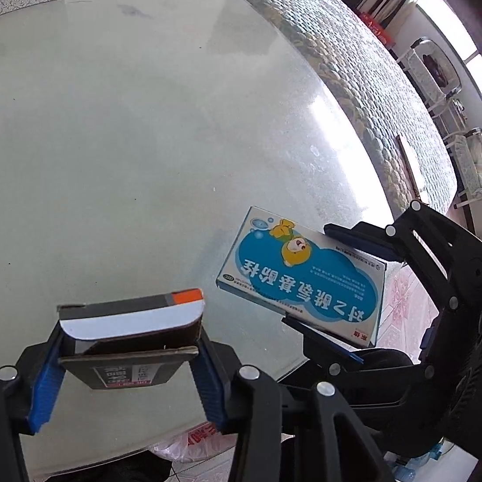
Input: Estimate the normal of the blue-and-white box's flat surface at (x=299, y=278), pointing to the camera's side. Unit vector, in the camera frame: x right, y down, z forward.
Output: x=-0.02, y=-0.49, z=-0.87
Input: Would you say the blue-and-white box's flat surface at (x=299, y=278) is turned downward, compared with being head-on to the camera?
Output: no
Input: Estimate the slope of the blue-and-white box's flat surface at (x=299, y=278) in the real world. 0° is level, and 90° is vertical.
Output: 34 degrees
